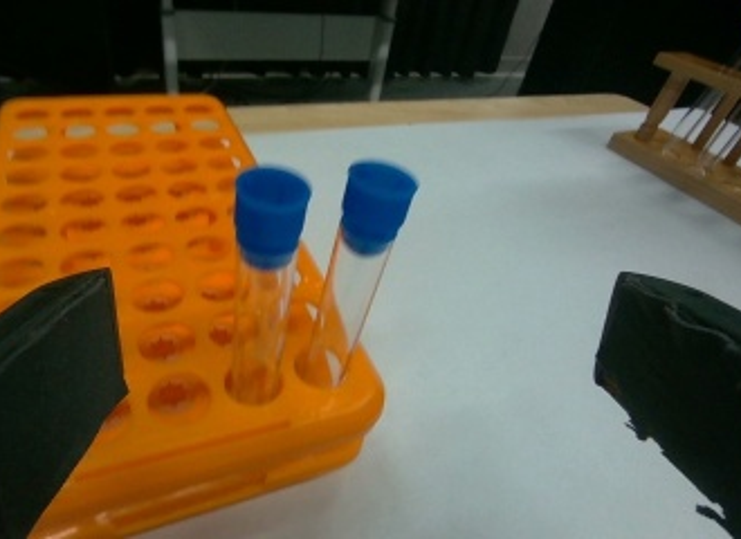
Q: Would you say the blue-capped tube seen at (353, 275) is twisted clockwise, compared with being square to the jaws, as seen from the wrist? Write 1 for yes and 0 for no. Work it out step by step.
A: Ends: lower (320, 387); upper (387, 163)
Axis, upper to lower (right, down, forward): x=-0.24, y=0.73, z=0.64
Fingers: x=-0.11, y=-0.30, z=0.95
Result: 1
